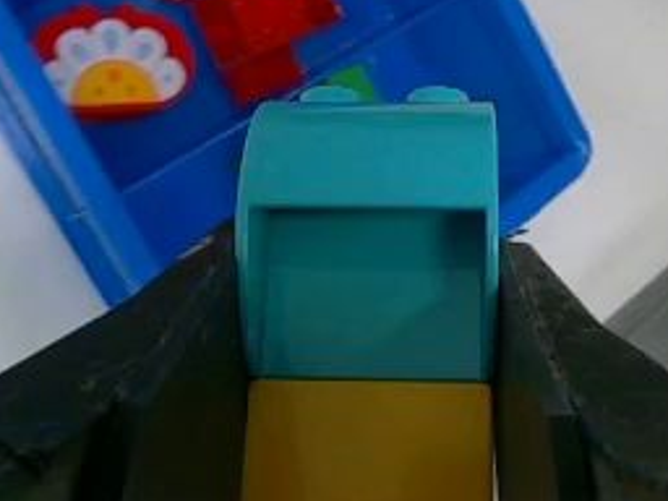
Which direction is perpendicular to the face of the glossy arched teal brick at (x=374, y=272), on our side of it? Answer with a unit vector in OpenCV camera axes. (-0.12, 0.02, -0.99)
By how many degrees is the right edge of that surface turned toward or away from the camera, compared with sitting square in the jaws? toward the camera by 2 degrees
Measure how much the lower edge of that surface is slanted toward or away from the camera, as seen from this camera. away from the camera by 2 degrees
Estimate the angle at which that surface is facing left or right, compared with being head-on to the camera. left by 4 degrees
